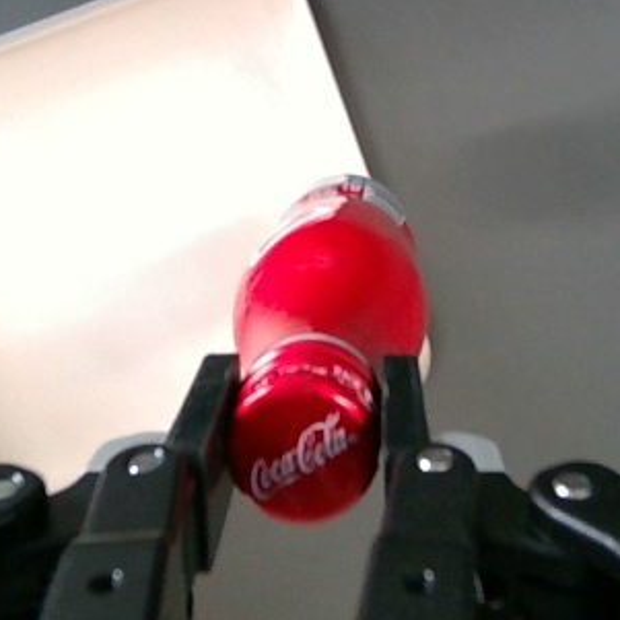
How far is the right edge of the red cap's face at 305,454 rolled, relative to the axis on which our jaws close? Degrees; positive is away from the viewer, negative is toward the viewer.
0
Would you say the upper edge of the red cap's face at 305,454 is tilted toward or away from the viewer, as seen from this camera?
Toward the viewer.
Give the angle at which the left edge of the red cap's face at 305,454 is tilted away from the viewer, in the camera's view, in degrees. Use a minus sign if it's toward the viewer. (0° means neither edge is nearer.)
3
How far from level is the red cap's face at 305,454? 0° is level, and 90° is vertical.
2 deg.
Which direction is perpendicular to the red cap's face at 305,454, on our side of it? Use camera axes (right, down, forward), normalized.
x=-0.05, y=0.32, z=-0.95
